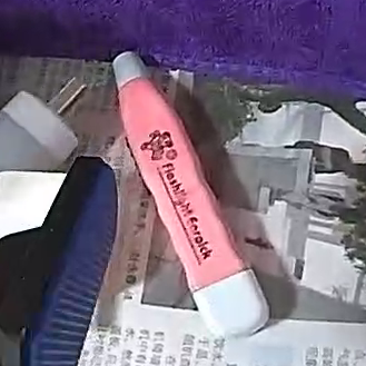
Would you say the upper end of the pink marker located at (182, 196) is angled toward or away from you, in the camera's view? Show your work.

Ends: upper (123, 53); lower (245, 336)
Axis, lower to upper (right, down, forward): x=-0.36, y=-0.85, z=0.38
Result: Away from me.

